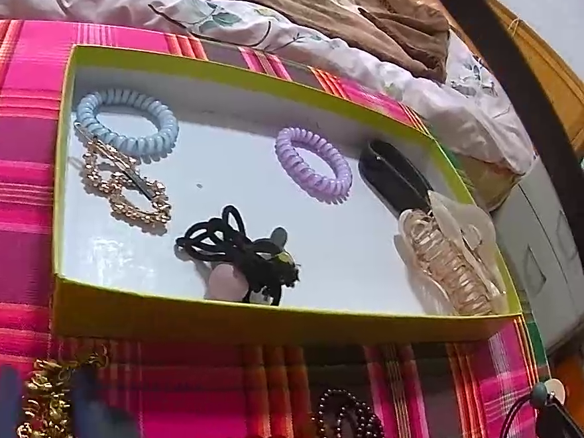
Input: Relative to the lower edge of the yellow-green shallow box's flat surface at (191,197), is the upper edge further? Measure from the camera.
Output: yes
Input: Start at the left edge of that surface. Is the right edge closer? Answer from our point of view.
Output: no
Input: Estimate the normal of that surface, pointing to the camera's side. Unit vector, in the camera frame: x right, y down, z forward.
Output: (0.49, -0.62, -0.62)
